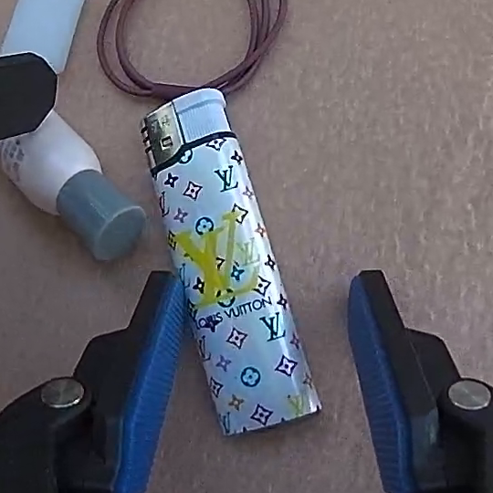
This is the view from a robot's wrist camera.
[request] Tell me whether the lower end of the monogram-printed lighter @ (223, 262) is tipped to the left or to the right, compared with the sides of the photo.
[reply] To the right.
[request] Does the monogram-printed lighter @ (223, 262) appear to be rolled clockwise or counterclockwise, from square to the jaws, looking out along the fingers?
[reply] Counterclockwise.
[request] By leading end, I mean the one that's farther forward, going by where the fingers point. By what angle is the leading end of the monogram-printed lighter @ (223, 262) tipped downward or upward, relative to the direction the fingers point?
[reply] Upward by 54 degrees.
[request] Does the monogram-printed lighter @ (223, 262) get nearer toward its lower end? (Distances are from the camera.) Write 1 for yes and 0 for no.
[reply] 1
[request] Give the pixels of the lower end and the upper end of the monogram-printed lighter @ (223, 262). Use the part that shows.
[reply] (273, 427) and (177, 96)
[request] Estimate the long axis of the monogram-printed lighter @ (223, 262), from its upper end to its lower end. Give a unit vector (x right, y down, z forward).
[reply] x=0.28, y=0.94, z=-0.19
